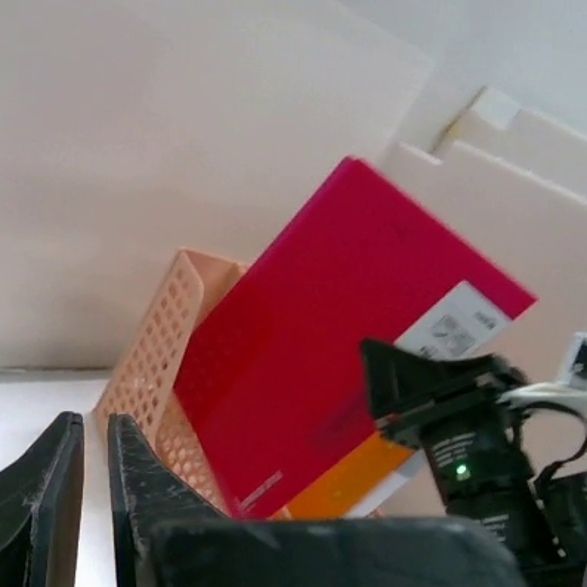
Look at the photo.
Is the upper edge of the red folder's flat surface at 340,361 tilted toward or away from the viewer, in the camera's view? away
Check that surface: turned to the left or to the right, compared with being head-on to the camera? left
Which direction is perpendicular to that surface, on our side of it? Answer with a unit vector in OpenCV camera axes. [-0.64, -0.24, -0.73]
